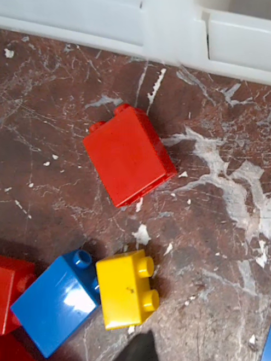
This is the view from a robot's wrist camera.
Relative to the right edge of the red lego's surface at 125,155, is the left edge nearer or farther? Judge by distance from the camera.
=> Farther.
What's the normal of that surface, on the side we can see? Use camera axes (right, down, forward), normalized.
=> (-0.45, 0.03, -0.89)
